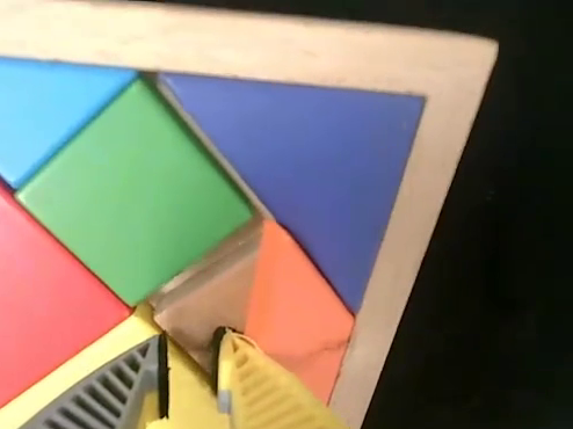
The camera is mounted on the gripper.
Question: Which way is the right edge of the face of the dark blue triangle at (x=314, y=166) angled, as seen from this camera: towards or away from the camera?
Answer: away

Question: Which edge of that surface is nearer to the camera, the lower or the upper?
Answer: upper

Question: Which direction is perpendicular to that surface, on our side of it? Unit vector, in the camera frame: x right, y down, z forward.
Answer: [0.10, 0.38, -0.92]

